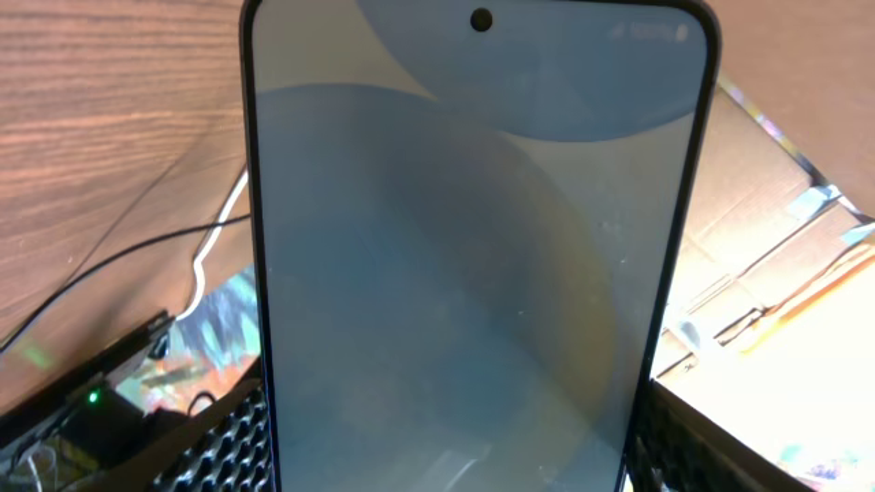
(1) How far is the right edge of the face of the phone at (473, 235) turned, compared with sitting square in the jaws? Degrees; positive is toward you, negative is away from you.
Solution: 2
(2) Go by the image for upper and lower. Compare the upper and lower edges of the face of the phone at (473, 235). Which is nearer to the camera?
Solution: The upper edge
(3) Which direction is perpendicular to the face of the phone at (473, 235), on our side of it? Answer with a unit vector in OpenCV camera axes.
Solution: x=-0.04, y=0.31, z=-0.95
